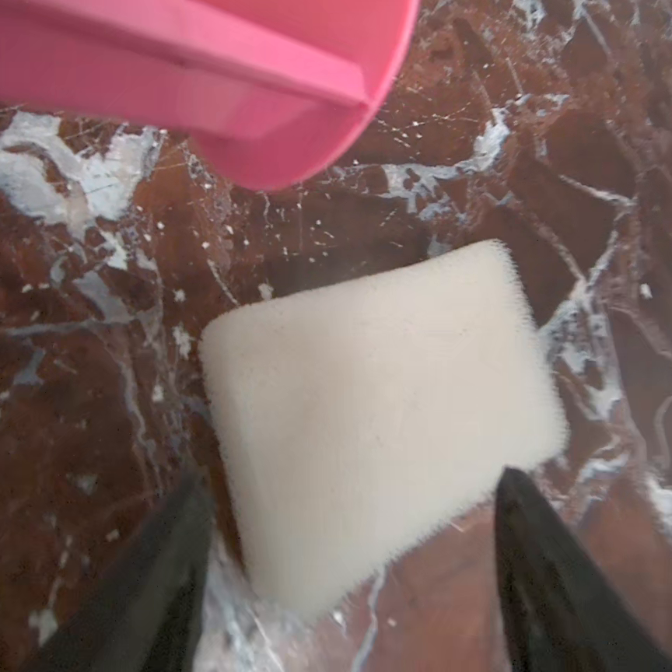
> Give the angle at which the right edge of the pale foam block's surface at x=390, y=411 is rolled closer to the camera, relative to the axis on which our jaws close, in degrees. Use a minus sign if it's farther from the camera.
-29
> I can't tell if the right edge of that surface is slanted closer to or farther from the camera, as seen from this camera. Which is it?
Farther.
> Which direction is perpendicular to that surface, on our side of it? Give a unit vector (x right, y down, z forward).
x=0.46, y=-0.12, z=-0.88
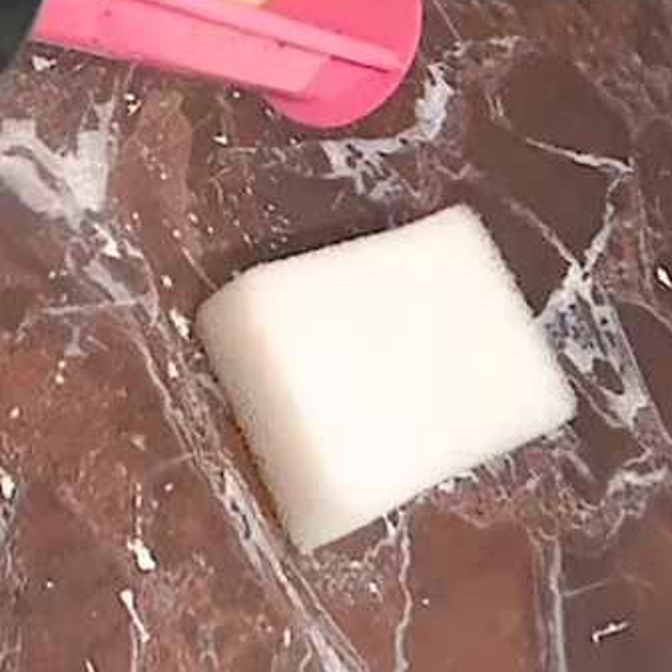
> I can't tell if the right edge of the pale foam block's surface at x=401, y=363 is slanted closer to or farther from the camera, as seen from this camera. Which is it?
Farther.
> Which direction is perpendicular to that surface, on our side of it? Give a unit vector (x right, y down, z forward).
x=0.60, y=-0.40, z=-0.69
